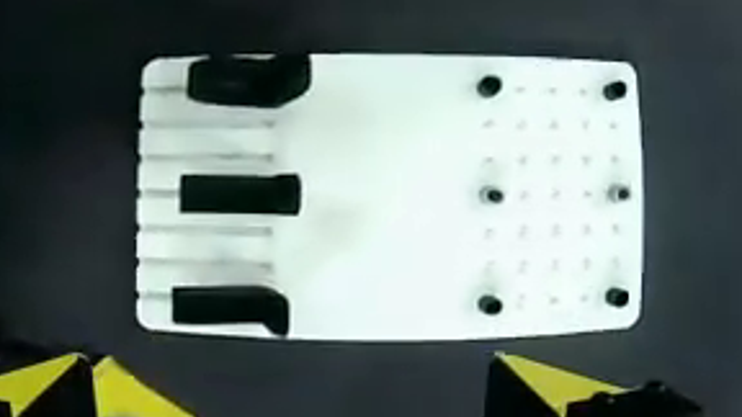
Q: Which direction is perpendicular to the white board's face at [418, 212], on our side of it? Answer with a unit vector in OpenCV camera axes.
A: x=0.03, y=0.00, z=-1.00
